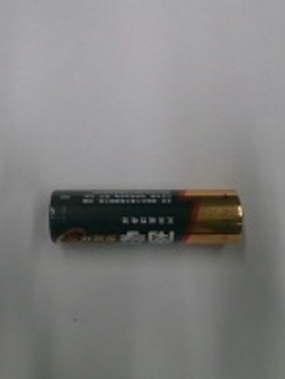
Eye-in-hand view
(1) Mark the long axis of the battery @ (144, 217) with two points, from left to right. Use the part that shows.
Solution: (49, 216) and (243, 219)
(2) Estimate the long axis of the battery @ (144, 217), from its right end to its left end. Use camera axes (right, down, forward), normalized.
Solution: (-1.00, -0.01, -0.05)
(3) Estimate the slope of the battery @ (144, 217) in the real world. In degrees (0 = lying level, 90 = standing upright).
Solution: 0°
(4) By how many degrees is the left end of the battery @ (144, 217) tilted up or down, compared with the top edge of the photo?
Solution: up by 1°
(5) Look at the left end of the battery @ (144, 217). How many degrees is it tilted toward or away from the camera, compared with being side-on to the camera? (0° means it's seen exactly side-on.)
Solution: toward the camera by 3°
